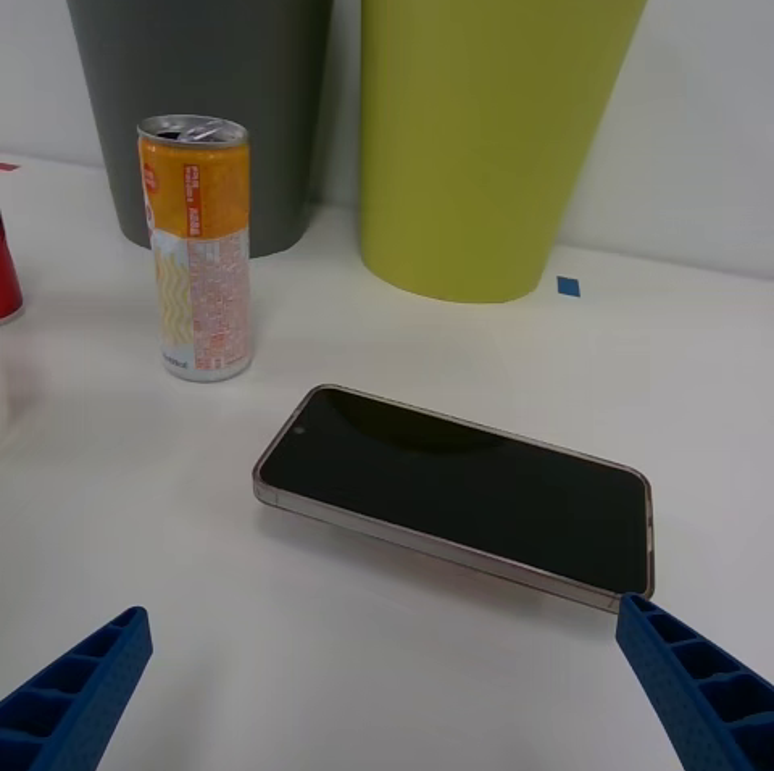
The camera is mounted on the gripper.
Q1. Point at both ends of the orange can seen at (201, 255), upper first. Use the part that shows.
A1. (187, 115) and (213, 381)

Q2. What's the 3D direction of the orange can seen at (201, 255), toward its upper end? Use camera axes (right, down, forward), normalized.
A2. [0.08, -0.84, -0.54]

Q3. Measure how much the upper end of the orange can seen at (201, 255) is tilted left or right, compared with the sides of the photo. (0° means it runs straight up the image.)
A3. 5° left.

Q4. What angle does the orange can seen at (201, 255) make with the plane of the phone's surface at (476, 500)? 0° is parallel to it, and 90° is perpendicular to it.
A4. 88°.

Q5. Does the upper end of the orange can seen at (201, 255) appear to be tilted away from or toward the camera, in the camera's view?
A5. Toward the camera.

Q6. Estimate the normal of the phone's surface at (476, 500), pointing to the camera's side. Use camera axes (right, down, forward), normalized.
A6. [0.12, -0.82, -0.56]

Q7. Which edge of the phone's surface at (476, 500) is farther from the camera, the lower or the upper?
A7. The upper edge.

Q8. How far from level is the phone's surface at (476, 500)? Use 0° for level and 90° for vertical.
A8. 1°.

